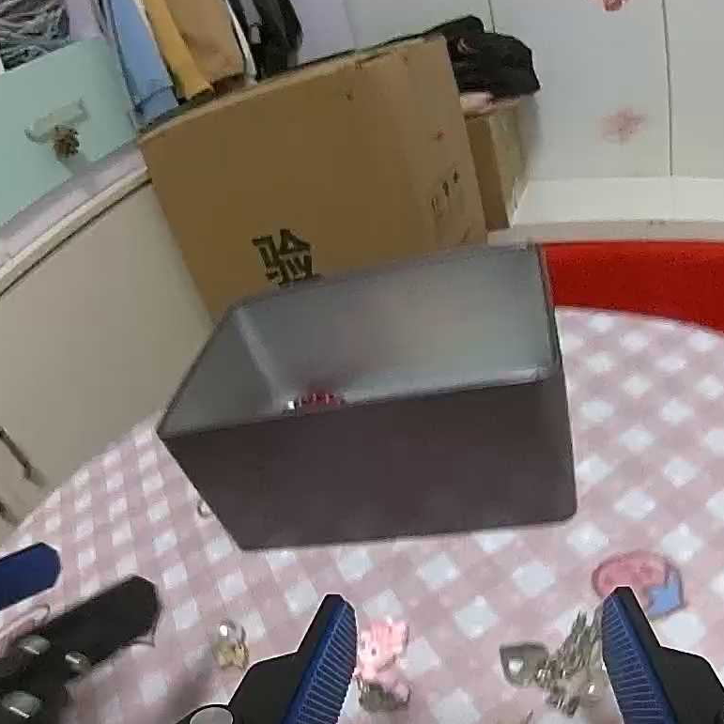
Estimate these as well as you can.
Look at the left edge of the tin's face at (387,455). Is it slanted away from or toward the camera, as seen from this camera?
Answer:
Away
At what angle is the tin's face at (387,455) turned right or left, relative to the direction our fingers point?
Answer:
1 deg left
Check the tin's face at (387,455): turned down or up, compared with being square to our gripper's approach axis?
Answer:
Down
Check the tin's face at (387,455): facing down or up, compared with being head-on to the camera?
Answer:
Down
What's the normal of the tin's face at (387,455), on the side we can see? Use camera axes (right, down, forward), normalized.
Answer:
x=-0.16, y=0.58, z=-0.80
